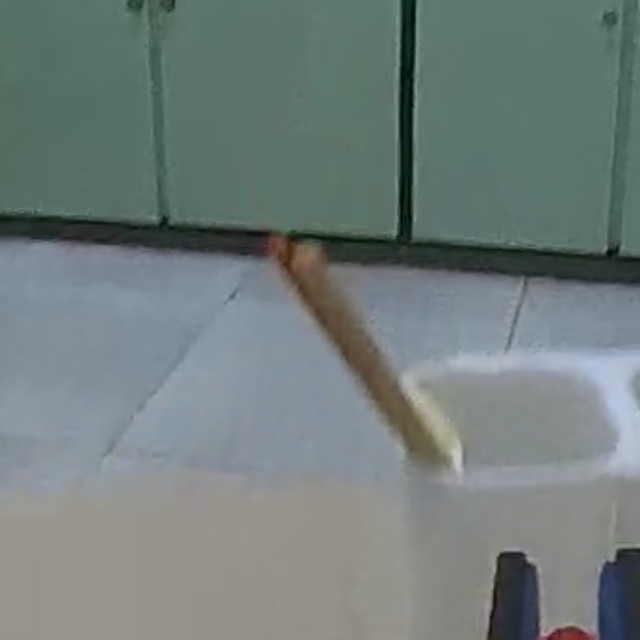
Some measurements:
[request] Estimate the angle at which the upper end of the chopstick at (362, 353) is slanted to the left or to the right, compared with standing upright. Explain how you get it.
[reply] Ends: upper (276, 231); lower (450, 473)
Axis, lower to upper (right, down, forward): (-0.45, -0.62, -0.65)
Up: (-0.04, -0.90, -0.44)
Result: To the left by 25 degrees.
